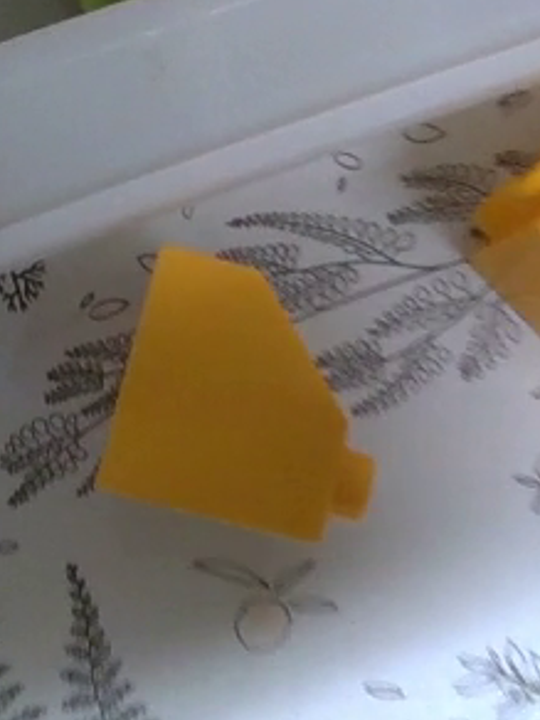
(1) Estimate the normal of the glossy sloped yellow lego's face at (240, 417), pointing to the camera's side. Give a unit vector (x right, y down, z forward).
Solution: (0.05, -0.03, -1.00)
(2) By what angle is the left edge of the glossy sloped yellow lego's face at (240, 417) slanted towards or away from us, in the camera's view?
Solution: 1° towards us
